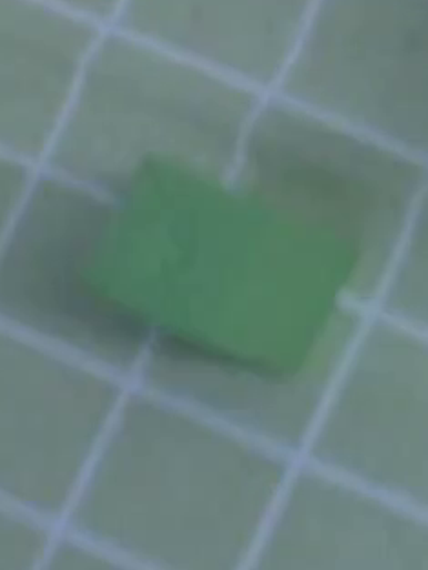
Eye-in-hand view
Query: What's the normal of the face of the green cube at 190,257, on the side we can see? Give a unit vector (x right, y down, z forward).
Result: (-0.56, -0.25, -0.79)
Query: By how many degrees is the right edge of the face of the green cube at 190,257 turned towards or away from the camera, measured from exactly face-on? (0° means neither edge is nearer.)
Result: towards the camera by 36 degrees
